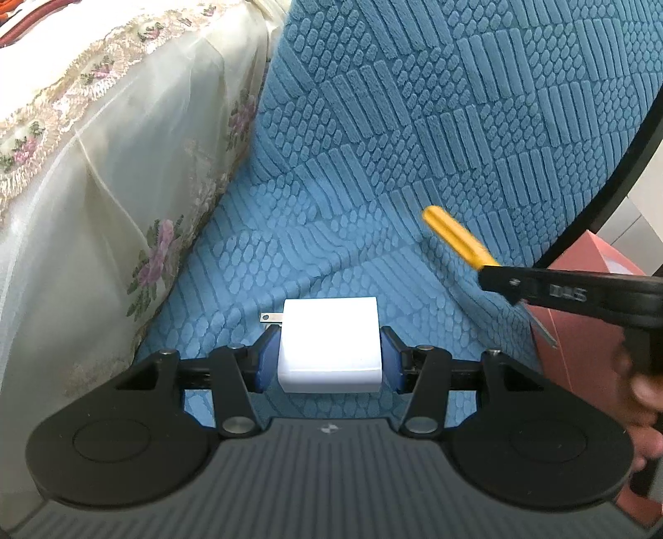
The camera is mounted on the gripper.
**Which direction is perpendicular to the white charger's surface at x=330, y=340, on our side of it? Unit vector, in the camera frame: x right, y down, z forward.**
[-0.05, -0.65, -0.76]

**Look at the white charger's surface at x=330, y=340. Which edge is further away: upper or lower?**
Upper

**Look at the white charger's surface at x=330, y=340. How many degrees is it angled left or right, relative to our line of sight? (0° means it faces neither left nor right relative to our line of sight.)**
Left by 4°

